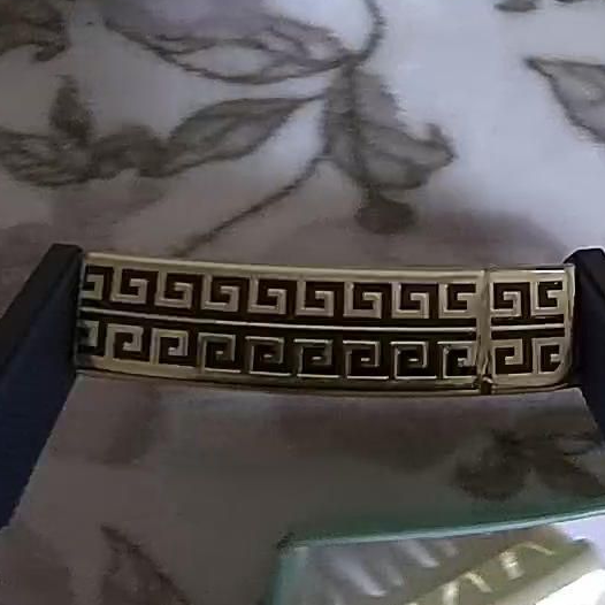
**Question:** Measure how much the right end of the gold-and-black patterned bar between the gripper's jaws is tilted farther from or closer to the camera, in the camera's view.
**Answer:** 2 degrees closer to the camera

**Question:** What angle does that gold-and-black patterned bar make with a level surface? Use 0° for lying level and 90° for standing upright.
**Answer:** 4 degrees

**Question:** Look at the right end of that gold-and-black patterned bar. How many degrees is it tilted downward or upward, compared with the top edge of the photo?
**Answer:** 2 degrees downward

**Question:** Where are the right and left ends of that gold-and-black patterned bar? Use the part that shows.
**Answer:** (572,327) and (78,314)

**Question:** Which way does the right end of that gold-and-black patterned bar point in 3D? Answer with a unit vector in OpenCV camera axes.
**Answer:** (1.00, 0.03, -0.06)

